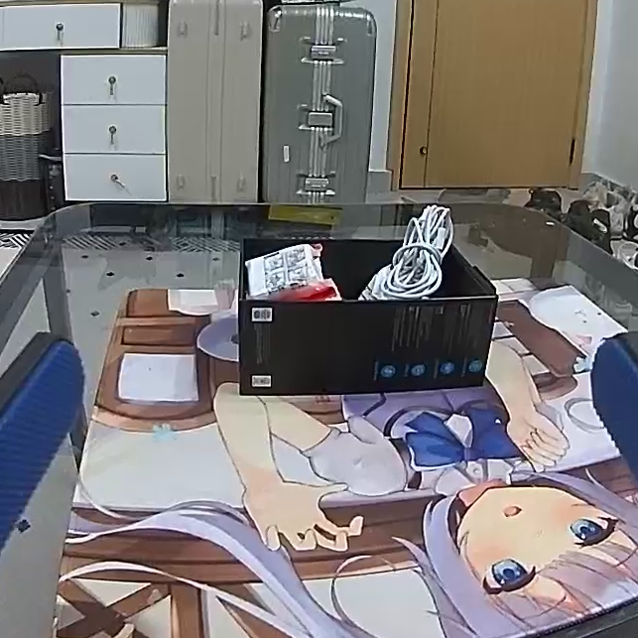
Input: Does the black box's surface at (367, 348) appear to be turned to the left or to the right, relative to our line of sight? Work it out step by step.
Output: Normal (right, down, forward): (0.12, 0.46, -0.88)
Result: right
